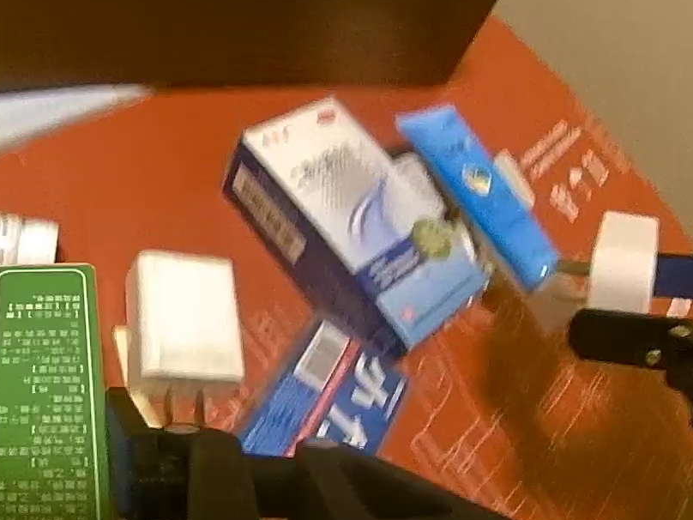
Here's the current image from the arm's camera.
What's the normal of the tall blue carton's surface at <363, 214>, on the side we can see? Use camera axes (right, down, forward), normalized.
[0.42, -0.51, -0.75]
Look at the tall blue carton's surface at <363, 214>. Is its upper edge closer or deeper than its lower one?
Deeper.
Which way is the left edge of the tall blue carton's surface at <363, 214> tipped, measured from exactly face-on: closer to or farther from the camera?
Closer to the camera.
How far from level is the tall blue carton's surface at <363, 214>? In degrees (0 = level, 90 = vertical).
2°.
